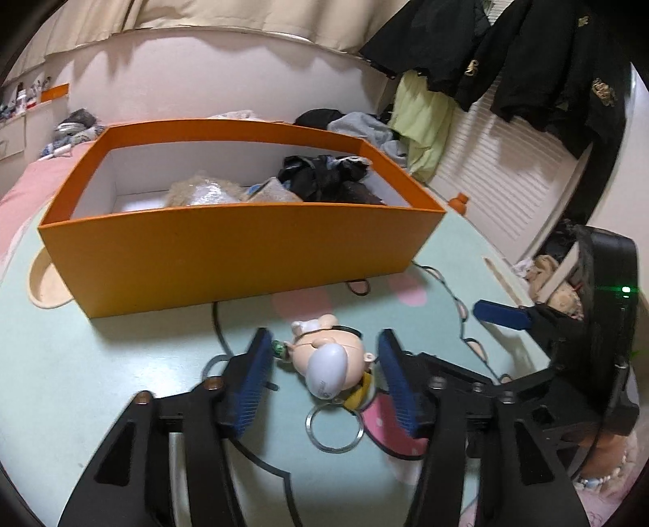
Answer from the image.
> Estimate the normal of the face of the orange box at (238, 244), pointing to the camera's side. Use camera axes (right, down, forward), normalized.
(0.39, 0.75, -0.53)
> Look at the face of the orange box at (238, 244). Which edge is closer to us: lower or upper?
The upper edge.
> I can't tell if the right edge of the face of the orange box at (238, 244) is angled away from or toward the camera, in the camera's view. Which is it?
Away from the camera.
